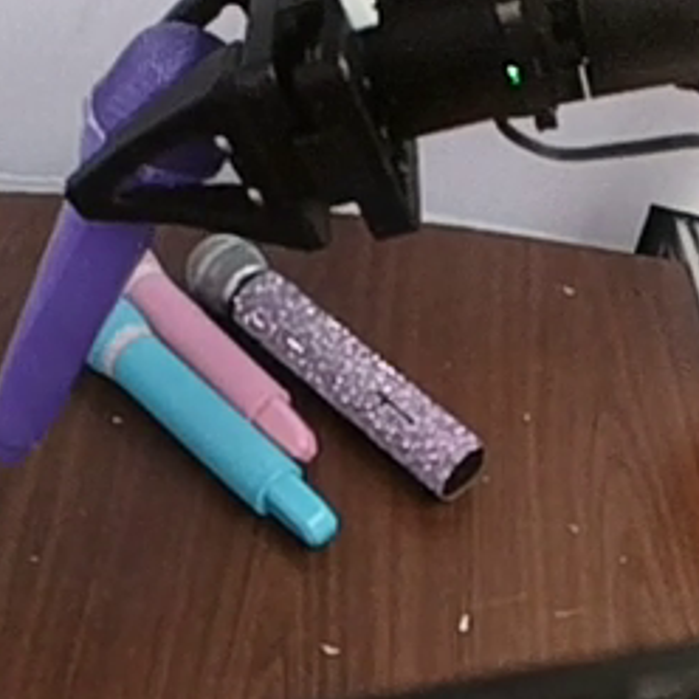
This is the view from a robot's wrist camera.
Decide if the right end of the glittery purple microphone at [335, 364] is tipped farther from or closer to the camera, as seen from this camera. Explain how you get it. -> Ends: right [472, 482]; left [196, 249]
Axis, left to right (right, down, forward): [0.65, 0.55, -0.52]
Result: closer to the camera
